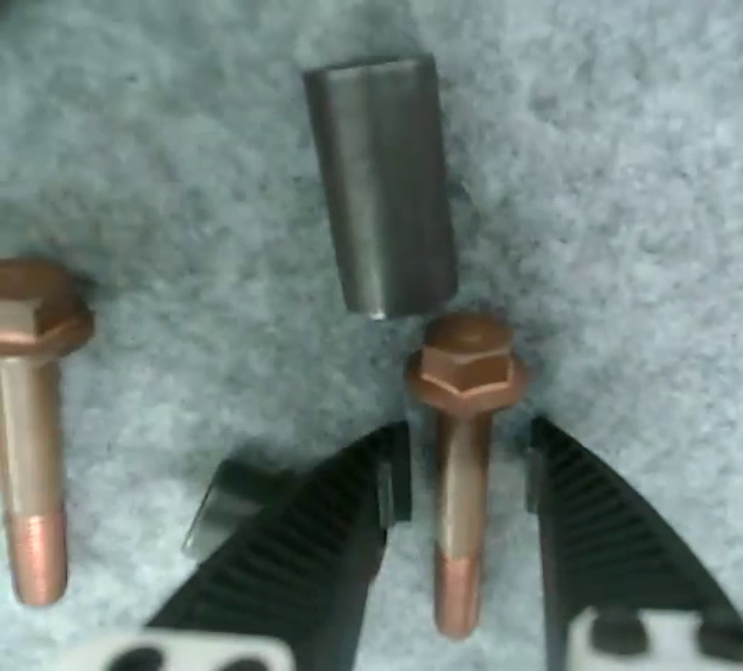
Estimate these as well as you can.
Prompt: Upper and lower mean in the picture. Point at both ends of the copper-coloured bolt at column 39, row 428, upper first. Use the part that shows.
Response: column 46, row 260 and column 33, row 606

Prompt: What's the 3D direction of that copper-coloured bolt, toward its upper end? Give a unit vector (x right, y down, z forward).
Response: (0.28, -0.81, -0.51)

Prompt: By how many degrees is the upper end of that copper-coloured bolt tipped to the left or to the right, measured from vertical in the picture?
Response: To the right by 2 degrees

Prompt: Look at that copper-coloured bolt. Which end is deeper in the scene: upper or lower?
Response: The lower end

